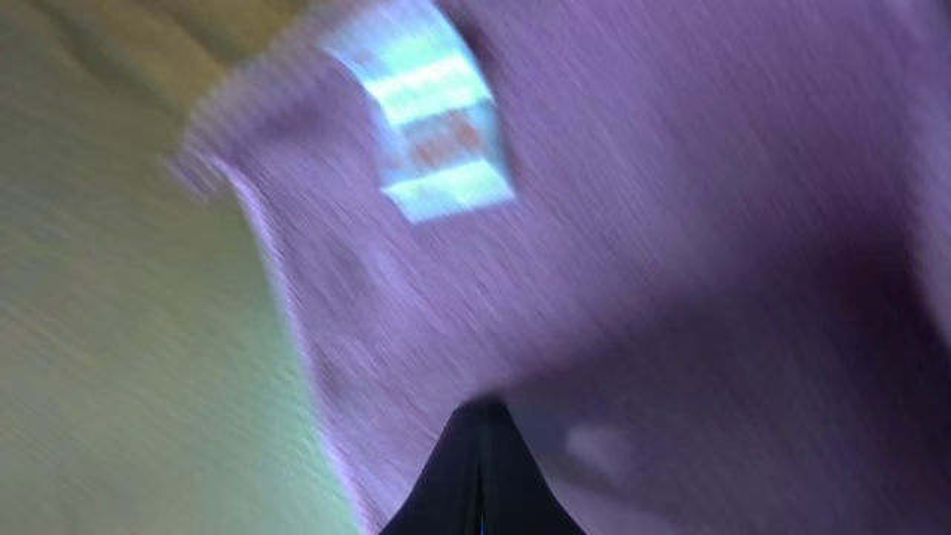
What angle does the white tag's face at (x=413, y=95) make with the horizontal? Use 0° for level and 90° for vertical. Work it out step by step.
Normal (right, down, forward): [-0.42, 0.09, -0.90]
Up: [-0.33, 0.15, -0.93]
Result: 7 degrees.

